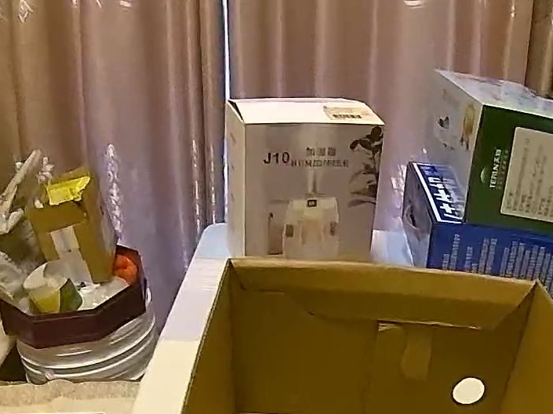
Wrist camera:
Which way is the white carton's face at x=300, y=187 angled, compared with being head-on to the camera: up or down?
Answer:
down
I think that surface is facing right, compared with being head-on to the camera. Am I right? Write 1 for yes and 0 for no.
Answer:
1
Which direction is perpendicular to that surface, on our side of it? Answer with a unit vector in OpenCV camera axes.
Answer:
(0.17, 0.34, -0.92)
